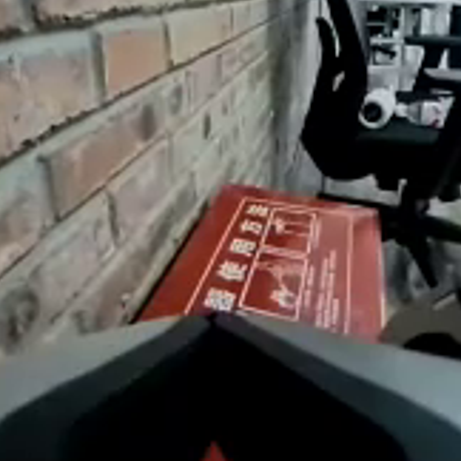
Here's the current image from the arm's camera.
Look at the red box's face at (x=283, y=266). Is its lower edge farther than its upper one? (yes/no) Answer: no
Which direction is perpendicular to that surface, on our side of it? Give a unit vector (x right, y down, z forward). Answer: (0.09, -0.82, -0.56)
